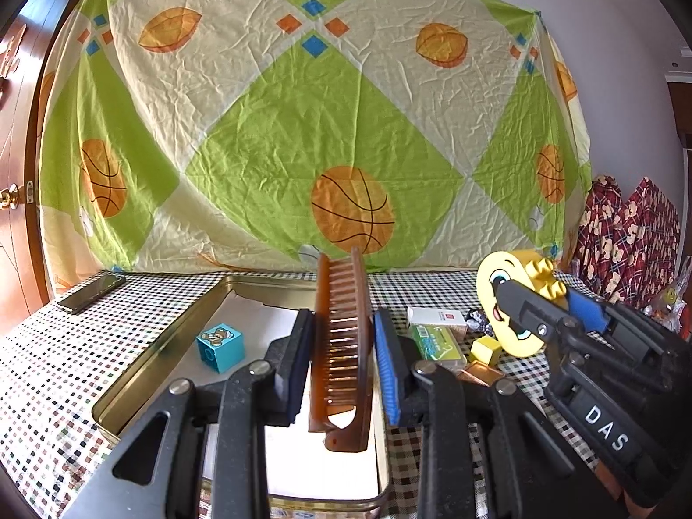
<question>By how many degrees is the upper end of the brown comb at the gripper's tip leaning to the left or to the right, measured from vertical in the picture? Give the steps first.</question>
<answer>Ends: upper column 344, row 247; lower column 340, row 452
Result: 1 degree right</answer>
